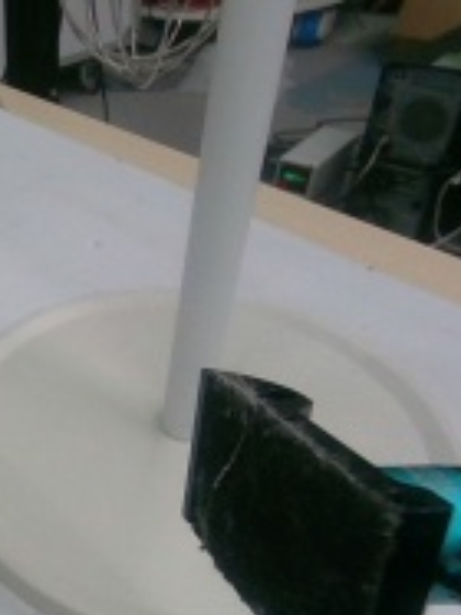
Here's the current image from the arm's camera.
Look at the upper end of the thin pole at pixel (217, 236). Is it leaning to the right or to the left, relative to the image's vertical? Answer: right
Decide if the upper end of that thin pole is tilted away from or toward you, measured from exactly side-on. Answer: toward
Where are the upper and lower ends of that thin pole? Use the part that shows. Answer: (264, 1) and (176, 440)
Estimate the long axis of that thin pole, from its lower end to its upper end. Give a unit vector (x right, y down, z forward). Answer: [0.16, -0.83, -0.54]
